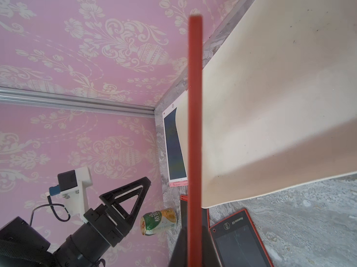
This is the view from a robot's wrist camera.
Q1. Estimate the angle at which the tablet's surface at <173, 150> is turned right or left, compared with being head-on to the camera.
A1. 61 deg left

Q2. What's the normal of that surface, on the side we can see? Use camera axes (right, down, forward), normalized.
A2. [-0.86, -0.04, -0.50]

